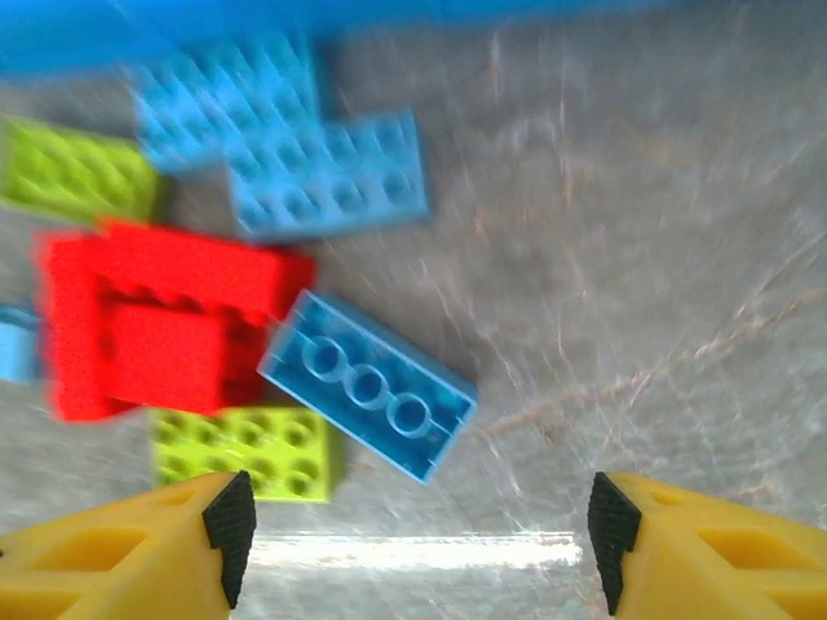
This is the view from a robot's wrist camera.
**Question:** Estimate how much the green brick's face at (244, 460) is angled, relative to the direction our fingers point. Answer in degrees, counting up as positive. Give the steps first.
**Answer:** Normal (right, down, forward): x=-0.18, y=0.07, z=-0.98
Fingers: x=0.01, y=-0.44, z=0.90
Result: 22

